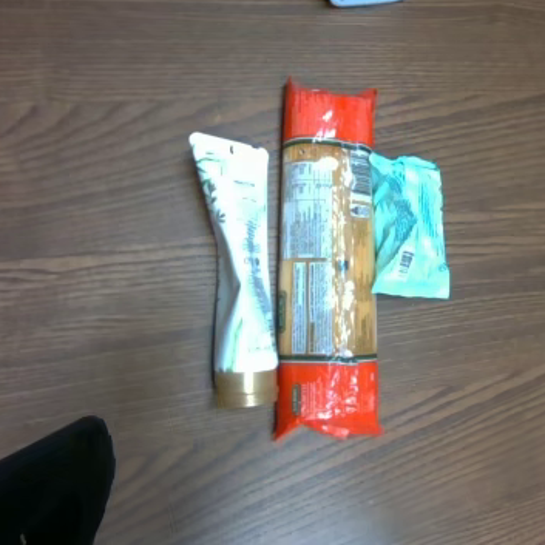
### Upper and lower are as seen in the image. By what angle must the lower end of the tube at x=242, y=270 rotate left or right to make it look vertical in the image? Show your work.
Ends: lower x=251, y=406; upper x=234, y=133
Result: Turn it left by 4°.

